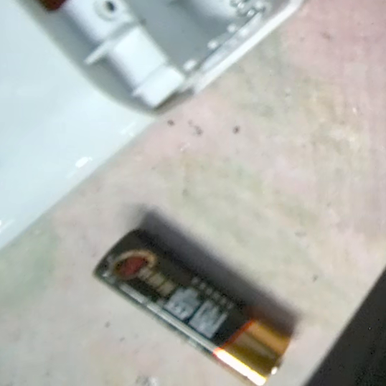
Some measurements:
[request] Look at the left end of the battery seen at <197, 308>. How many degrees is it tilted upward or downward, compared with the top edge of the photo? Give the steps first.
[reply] Ends: left <112, 247>; right <279, 365>
Result: 35 deg upward.
